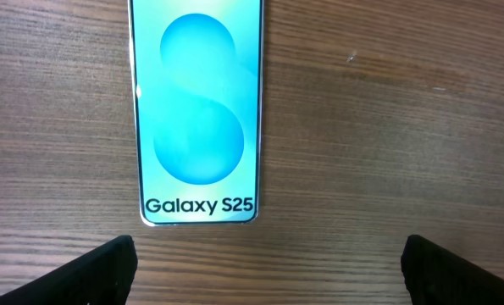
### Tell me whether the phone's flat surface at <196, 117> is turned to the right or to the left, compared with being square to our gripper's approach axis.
Right.

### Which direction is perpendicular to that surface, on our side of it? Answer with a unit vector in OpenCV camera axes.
(0.10, 0.17, -0.98)

